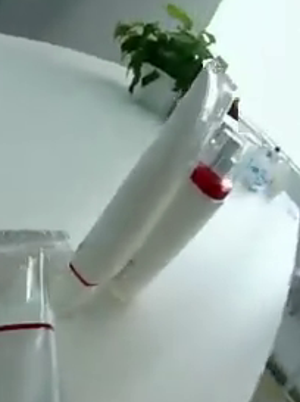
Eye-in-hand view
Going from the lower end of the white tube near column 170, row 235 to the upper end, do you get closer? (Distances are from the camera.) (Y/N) Y
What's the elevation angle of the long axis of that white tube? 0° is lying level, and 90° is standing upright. 87°
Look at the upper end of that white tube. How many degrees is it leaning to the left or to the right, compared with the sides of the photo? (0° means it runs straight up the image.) right by 38°
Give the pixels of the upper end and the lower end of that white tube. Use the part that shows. column 218, row 171 and column 117, row 297
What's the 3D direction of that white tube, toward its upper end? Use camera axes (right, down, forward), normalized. x=0.52, y=-0.74, z=-0.43
